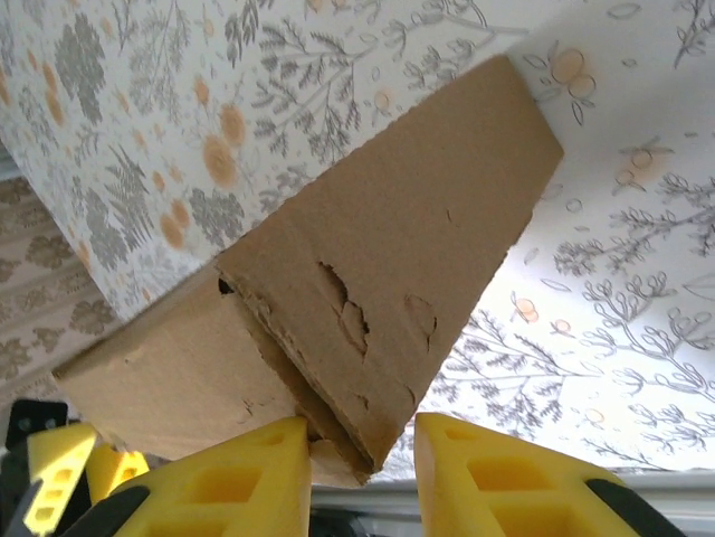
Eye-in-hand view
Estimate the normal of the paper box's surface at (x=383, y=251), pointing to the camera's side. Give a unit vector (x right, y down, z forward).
(0.59, -0.29, -0.75)
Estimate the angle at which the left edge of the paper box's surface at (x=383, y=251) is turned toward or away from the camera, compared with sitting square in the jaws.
Toward by 37 degrees.
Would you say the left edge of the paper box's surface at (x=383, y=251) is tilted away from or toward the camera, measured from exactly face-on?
Toward.
